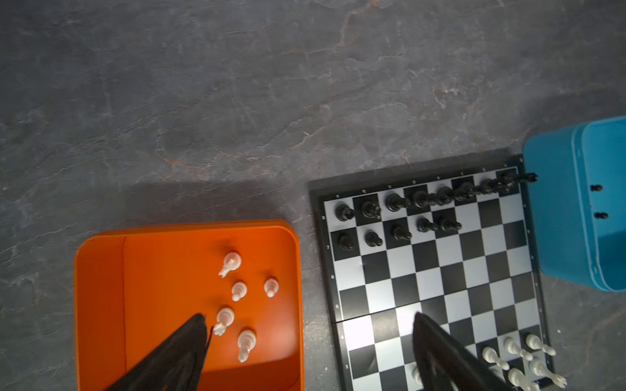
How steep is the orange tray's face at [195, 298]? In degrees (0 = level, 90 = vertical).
1°.
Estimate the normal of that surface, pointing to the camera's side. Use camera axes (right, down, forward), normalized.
[0.12, -0.04, -0.99]
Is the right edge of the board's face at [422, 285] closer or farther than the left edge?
Farther.
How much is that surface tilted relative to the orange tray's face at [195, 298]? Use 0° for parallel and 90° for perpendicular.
1°.
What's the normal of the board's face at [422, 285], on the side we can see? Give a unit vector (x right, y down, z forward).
[0.14, -0.03, -0.99]
